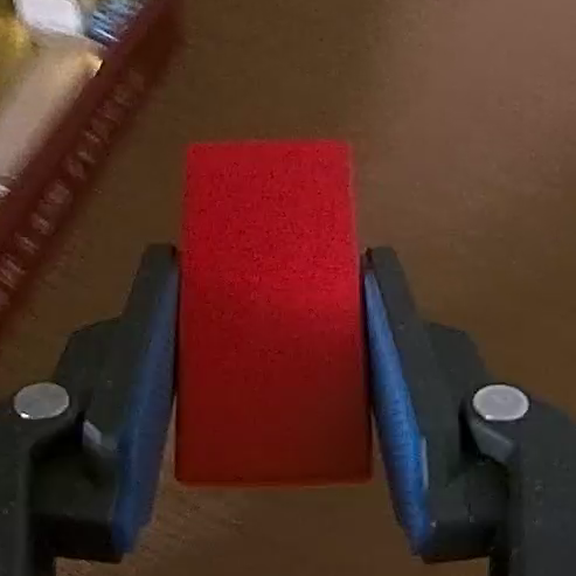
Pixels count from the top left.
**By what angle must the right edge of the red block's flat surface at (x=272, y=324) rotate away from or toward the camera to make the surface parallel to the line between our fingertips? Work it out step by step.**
Normal (right, down, forward): x=-0.01, y=-0.32, z=-0.95
Line between the fingertips: x=1.00, y=0.00, z=0.03
Result: turn it away from the camera by 2 deg

